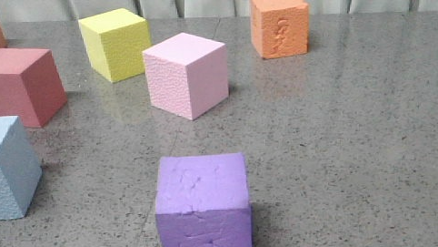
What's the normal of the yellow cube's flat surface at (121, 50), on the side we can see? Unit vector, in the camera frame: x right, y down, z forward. x=0.54, y=0.38, z=-0.75
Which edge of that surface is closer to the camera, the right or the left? Left.
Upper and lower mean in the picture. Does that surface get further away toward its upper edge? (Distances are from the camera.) No.
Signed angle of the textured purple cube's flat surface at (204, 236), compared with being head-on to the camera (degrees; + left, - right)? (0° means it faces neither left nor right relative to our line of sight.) -2
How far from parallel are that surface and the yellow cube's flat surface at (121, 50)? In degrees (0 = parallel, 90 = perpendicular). 30 degrees.
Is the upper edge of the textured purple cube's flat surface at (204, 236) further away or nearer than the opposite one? Nearer.
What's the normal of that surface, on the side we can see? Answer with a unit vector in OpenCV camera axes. x=0.04, y=0.48, z=-0.88
